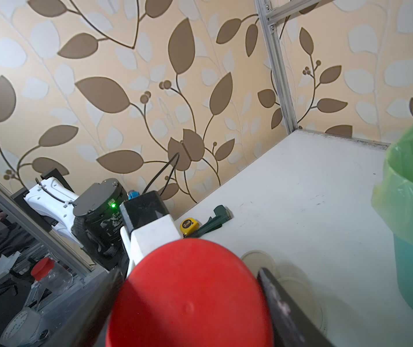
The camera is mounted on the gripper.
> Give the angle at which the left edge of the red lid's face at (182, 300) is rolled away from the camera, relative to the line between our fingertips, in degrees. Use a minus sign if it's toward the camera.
6
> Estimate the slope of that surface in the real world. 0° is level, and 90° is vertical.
25°
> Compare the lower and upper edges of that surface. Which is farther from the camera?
Upper
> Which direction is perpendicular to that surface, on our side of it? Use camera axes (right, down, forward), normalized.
x=-0.04, y=-0.71, z=-0.71
